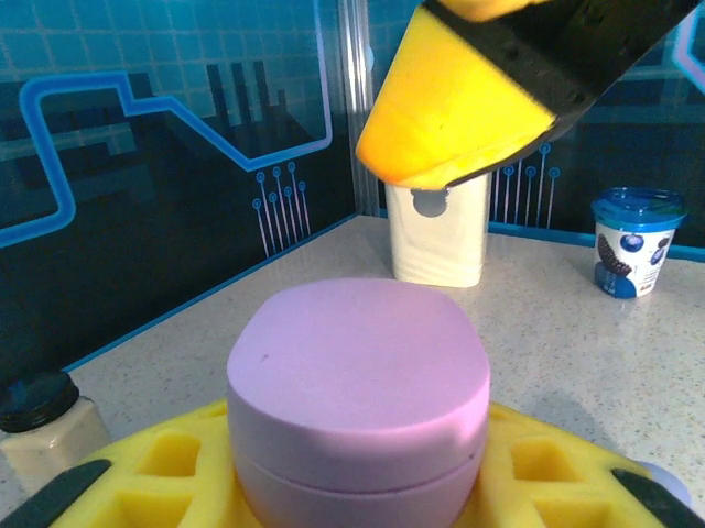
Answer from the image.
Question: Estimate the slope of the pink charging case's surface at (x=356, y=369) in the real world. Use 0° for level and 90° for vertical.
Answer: 6 degrees

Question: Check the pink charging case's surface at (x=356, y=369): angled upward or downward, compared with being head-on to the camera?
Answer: up

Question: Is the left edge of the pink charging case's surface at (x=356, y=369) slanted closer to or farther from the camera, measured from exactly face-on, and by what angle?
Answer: 1 degree closer

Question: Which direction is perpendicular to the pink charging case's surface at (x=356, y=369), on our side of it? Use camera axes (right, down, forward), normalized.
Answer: (0.01, -0.92, -0.40)

